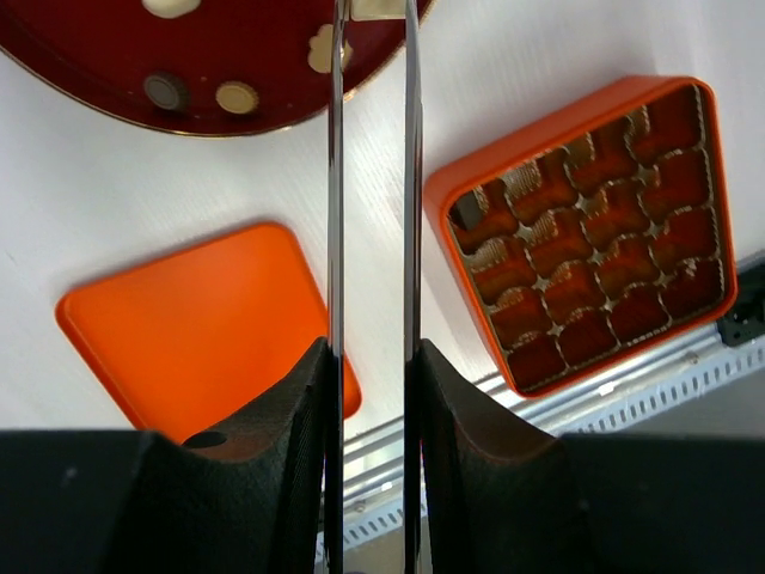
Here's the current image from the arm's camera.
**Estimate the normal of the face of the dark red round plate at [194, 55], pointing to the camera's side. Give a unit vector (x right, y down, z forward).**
(0.12, 0.39, -0.91)

